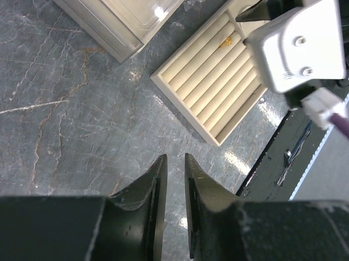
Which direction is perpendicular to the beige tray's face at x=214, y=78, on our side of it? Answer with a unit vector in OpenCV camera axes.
(0.40, 0.11, -0.91)
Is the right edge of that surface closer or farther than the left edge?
farther
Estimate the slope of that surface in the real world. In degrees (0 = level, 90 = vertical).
1 degree
